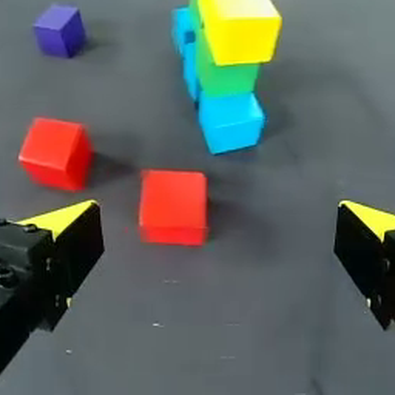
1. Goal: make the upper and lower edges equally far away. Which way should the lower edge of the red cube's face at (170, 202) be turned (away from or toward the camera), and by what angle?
Turn it away from the camera by 23 degrees
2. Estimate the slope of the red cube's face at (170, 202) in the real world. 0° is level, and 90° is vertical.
1 degree
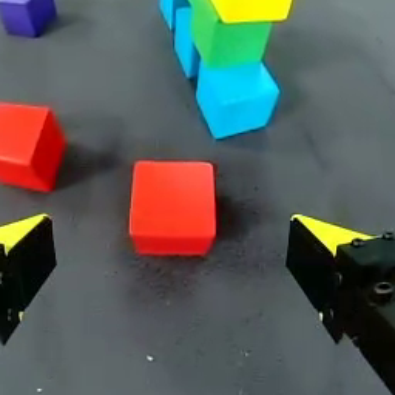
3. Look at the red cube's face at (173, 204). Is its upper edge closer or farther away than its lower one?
Farther away
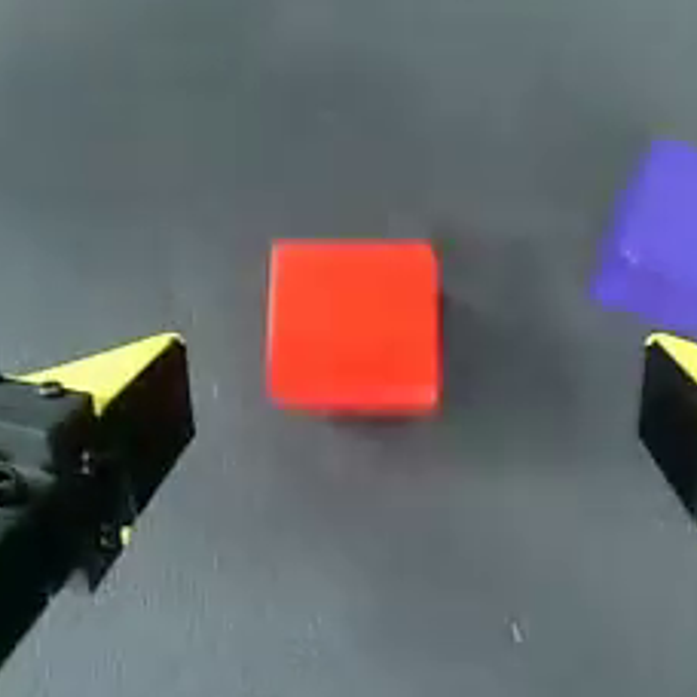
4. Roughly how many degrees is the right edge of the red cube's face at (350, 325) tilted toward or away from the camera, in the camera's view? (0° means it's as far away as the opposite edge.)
Toward the camera by 5 degrees
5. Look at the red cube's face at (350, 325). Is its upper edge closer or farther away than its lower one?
Farther away
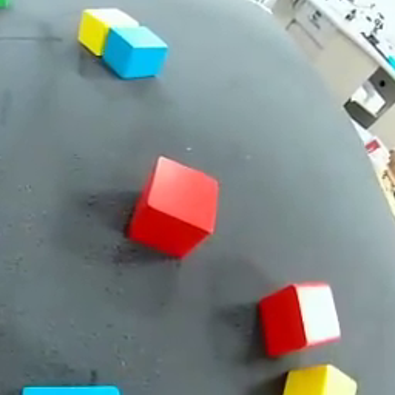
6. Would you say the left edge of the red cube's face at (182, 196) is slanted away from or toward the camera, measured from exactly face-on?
Toward the camera
